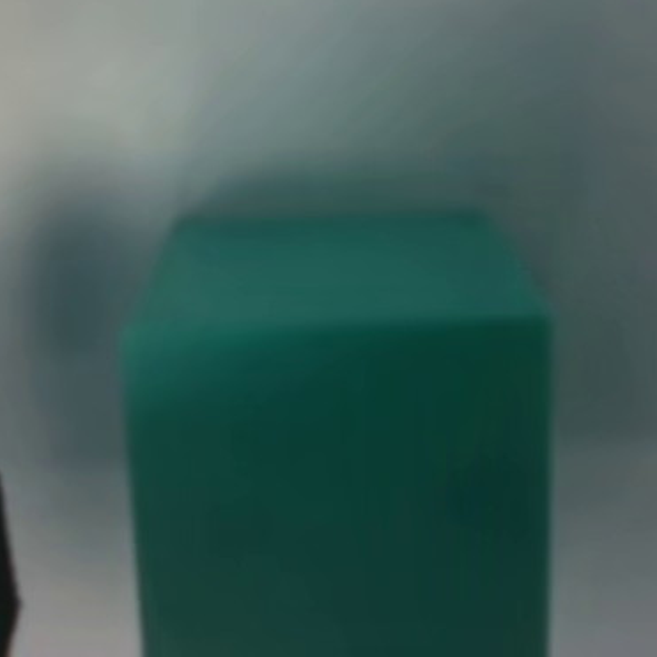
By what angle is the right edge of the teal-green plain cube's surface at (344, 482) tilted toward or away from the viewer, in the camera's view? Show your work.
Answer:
Normal (right, down, forward): (0.05, 0.27, -0.96)
Result: 4° away.
